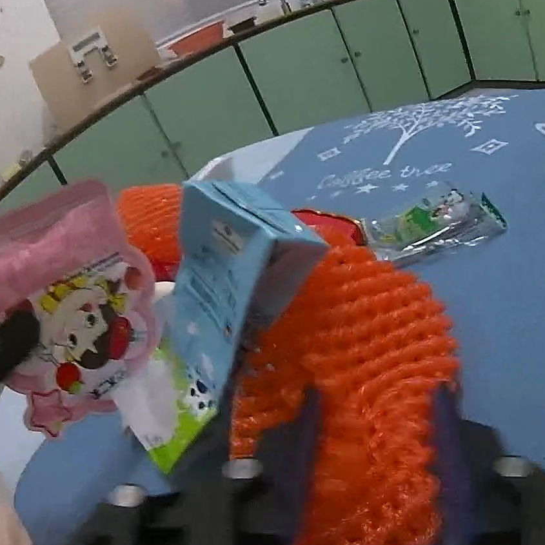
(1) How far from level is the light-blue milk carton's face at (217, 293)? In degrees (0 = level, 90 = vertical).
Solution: 51 deg
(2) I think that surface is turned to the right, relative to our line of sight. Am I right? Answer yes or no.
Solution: No
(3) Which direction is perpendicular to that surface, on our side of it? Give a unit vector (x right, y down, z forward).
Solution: (-0.82, 0.03, -0.58)
